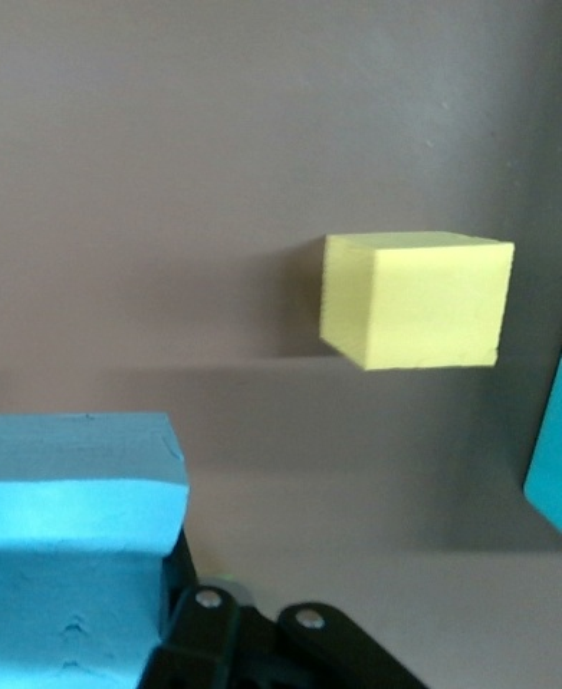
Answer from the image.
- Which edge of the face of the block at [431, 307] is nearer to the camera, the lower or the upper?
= the upper edge
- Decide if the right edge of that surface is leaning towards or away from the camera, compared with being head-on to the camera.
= away from the camera
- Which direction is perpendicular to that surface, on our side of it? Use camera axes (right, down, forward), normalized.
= (0.27, 0.38, -0.88)
